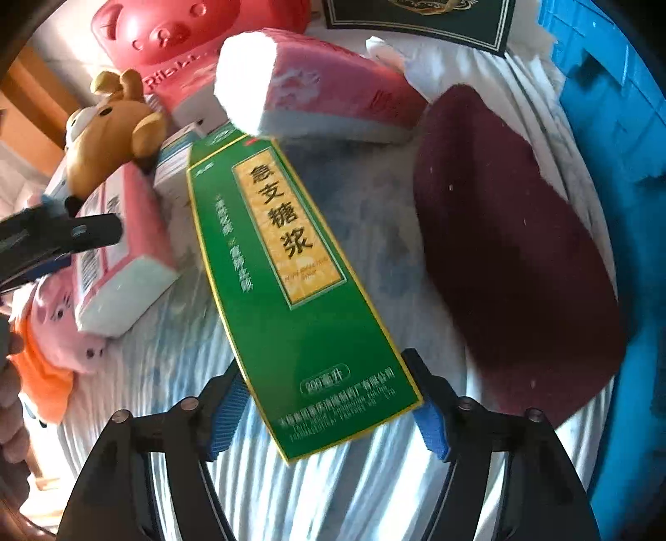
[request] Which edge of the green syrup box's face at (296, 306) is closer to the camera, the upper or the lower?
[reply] lower
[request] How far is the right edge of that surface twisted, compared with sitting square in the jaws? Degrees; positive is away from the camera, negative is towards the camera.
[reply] -7
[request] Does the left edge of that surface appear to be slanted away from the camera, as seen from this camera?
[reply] yes
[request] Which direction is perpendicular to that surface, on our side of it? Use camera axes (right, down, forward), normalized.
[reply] [-0.11, -0.31, -0.94]
